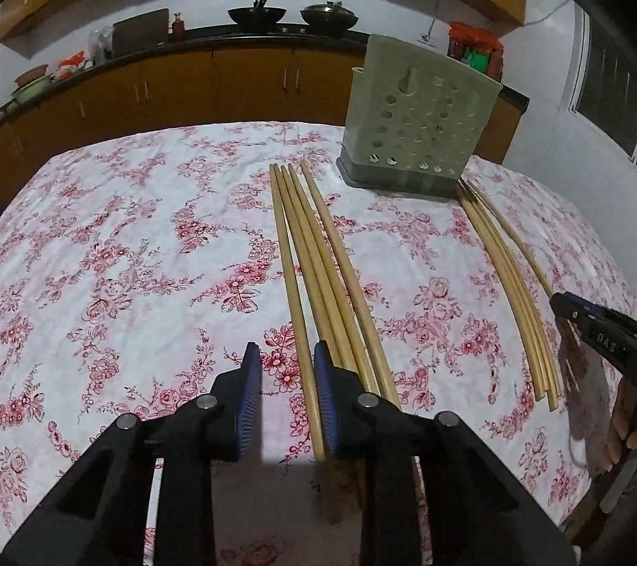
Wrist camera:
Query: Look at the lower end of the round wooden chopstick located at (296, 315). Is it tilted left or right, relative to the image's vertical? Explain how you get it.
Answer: Ends: lower (321, 461); upper (270, 168)
Result: right
